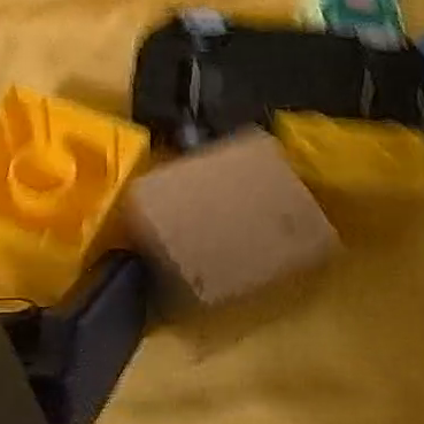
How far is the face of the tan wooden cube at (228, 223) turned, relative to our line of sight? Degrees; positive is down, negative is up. -22
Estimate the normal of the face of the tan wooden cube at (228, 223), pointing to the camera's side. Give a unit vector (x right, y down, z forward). (0.11, -0.38, -0.92)
